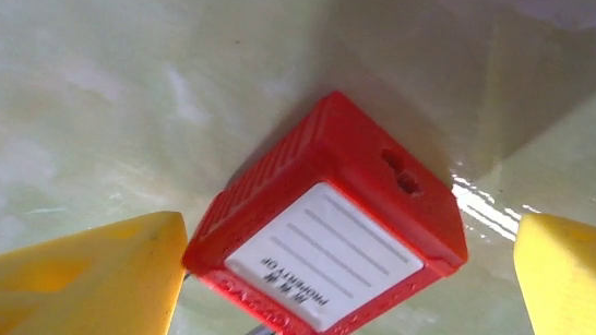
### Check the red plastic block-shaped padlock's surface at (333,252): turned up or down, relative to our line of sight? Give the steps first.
Normal (right, down, forward): x=-0.17, y=0.57, z=-0.80
Result: Down.

